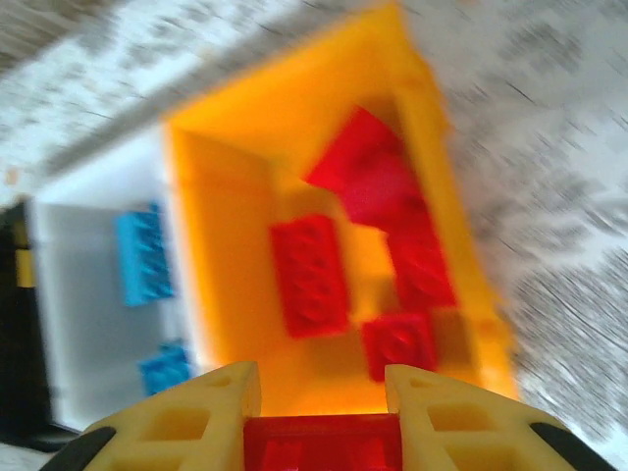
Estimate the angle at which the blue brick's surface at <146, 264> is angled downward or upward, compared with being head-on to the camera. 2 degrees up
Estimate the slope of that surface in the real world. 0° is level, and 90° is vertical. 49 degrees
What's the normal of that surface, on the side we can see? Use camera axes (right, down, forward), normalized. (0.37, -0.10, -0.92)
